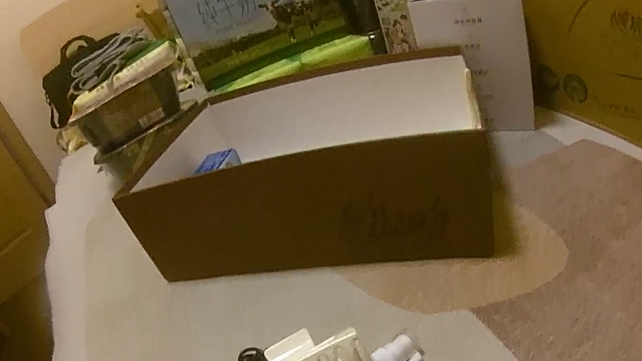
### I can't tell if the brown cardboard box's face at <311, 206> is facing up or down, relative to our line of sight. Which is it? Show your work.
Normal (right, down, forward): x=-0.19, y=0.55, z=-0.82
Result: Down.

